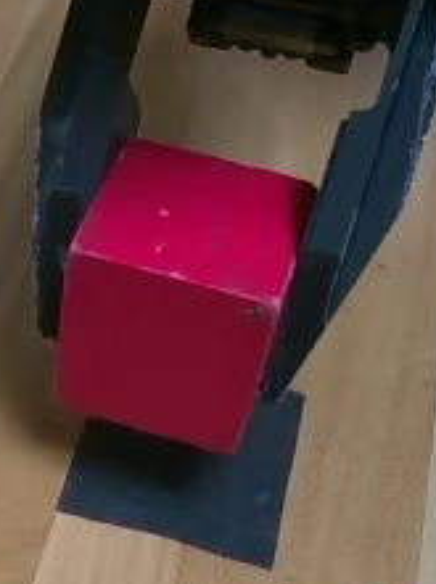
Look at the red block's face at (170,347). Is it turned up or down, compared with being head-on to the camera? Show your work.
Normal (right, down, forward): (-0.21, 0.60, -0.78)
Result: Down.

